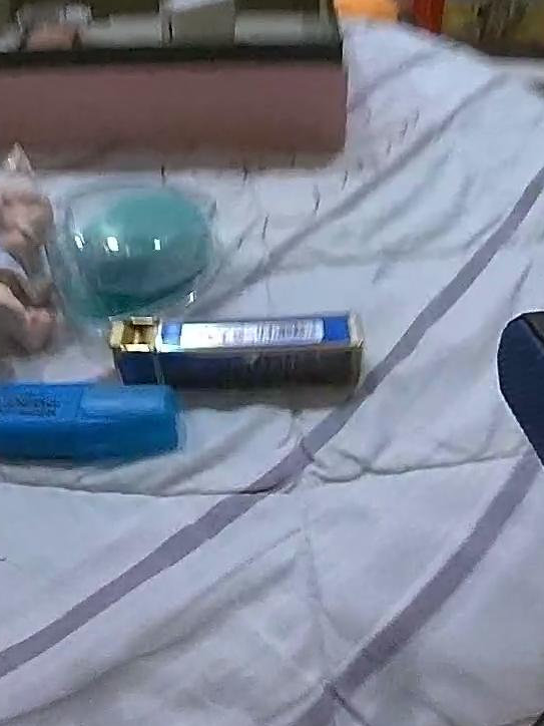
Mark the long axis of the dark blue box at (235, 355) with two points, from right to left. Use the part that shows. (362, 354) and (108, 350)
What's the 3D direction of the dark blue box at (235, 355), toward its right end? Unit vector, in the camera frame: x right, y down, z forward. (1.00, 0.01, -0.02)
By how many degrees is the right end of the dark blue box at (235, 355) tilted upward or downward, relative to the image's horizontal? Downward by 1°
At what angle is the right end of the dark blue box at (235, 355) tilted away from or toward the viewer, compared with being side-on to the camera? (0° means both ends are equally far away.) Toward the viewer by 5°
